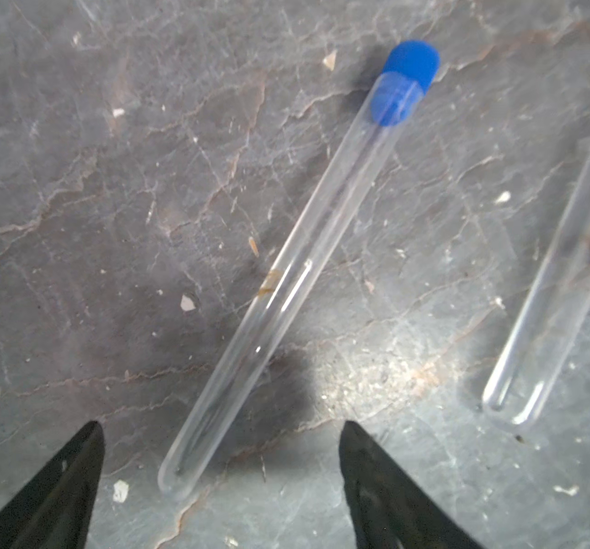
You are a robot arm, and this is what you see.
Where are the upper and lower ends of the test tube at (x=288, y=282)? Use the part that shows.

(x=426, y=43) and (x=166, y=495)

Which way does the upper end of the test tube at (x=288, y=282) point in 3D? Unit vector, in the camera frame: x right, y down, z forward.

x=0.51, y=-0.86, z=0.04

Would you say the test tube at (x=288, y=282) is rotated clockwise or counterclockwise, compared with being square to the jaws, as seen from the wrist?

clockwise

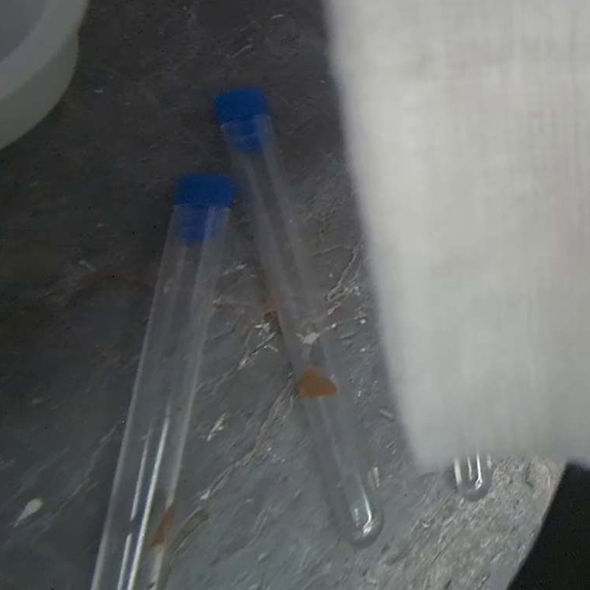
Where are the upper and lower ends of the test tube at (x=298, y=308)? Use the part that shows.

(x=236, y=89) and (x=366, y=544)

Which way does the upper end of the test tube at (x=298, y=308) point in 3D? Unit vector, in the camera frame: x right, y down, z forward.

x=-0.32, y=-0.95, z=0.00

